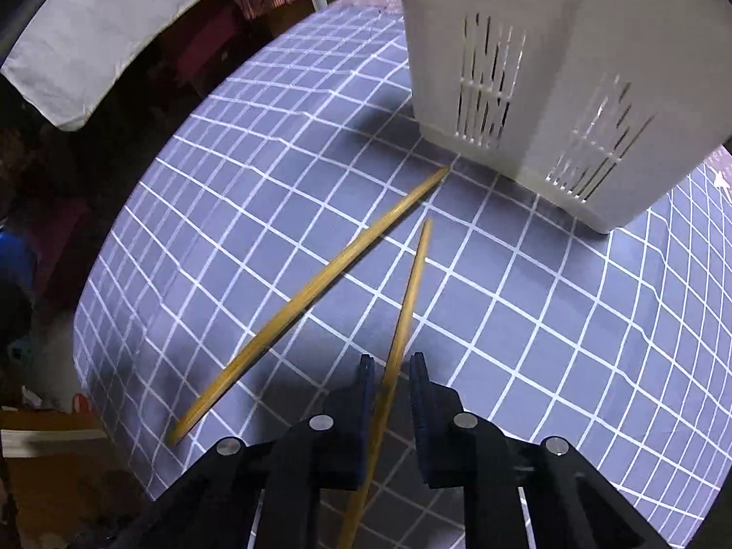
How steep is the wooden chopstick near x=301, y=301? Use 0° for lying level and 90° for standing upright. 1°
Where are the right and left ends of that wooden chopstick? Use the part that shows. x=448, y=167 and x=169, y=444
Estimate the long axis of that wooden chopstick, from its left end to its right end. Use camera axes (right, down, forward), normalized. x=0.73, y=-0.69, z=0.06
